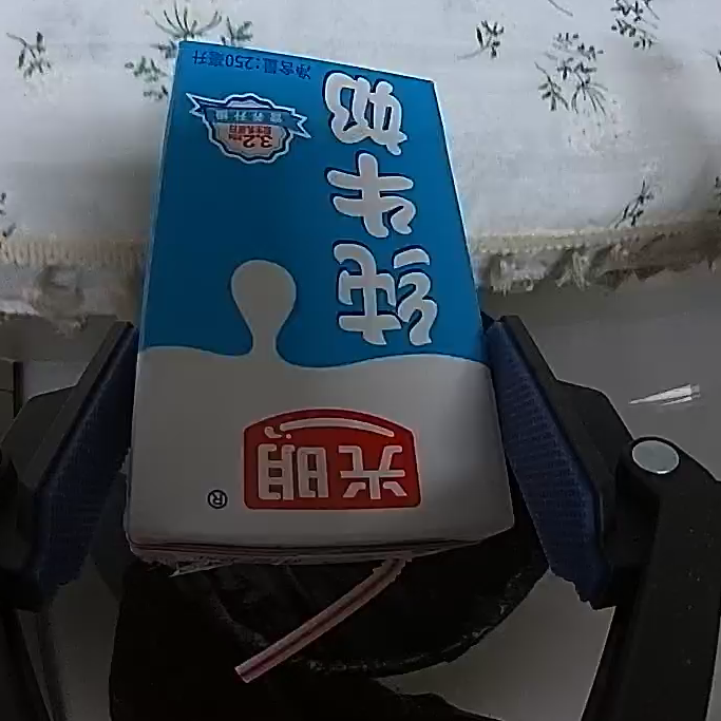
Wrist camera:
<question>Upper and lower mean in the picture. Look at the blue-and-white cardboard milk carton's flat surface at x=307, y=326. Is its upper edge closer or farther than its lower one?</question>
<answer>farther</answer>
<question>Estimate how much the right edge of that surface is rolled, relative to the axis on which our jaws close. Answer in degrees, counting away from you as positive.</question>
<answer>12</answer>
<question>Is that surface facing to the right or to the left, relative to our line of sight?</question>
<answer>right</answer>
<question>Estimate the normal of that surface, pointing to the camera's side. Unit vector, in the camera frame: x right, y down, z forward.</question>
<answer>x=0.28, y=-0.35, z=-0.89</answer>
